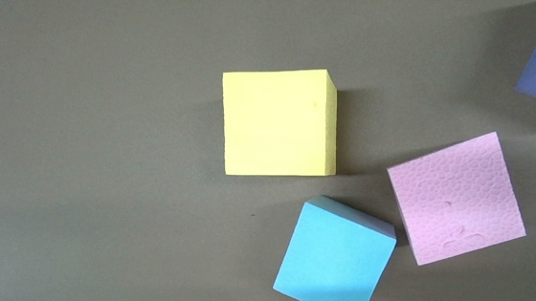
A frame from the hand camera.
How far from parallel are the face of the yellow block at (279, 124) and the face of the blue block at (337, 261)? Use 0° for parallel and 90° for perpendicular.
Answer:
1 degree
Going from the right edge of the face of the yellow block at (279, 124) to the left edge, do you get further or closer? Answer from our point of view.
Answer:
further
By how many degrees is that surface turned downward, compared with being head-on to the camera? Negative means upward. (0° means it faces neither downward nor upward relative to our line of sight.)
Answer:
-6
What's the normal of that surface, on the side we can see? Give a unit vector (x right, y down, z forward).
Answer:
[-0.26, -0.04, -0.97]
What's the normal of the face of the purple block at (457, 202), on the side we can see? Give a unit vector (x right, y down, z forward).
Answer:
[-0.29, -0.07, -0.95]
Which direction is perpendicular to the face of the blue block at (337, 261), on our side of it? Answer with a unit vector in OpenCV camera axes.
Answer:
[-0.27, -0.05, -0.96]
